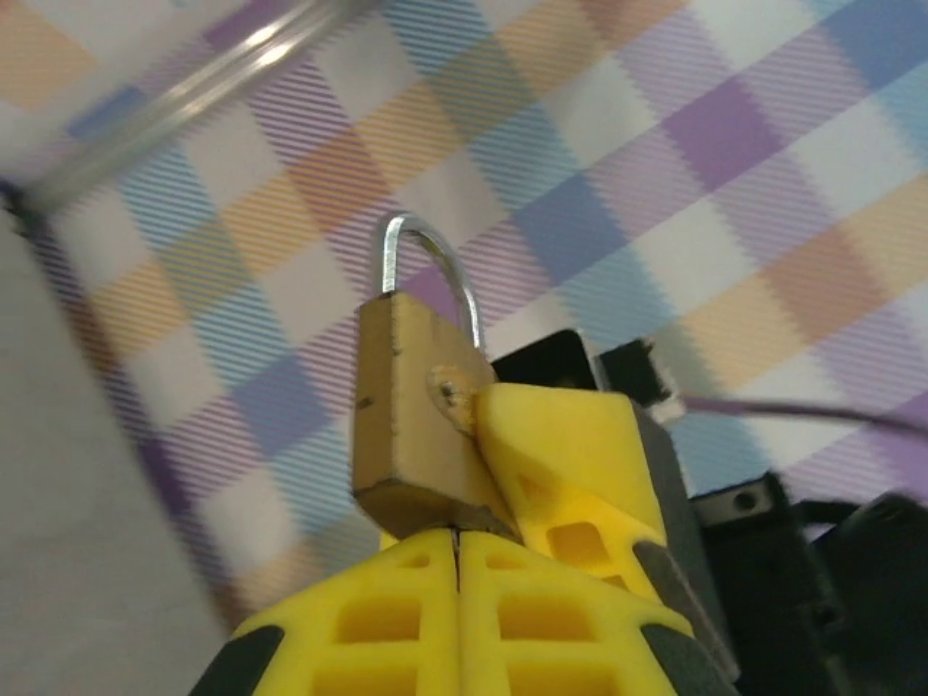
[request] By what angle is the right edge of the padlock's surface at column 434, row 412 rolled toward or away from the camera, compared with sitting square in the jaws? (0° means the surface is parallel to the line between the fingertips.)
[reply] 51° away from the camera
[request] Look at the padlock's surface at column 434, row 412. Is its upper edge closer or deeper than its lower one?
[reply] Deeper
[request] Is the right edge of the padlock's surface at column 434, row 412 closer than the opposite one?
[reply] No
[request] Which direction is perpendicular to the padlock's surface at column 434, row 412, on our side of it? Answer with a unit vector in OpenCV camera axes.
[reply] (0.78, -0.43, -0.46)
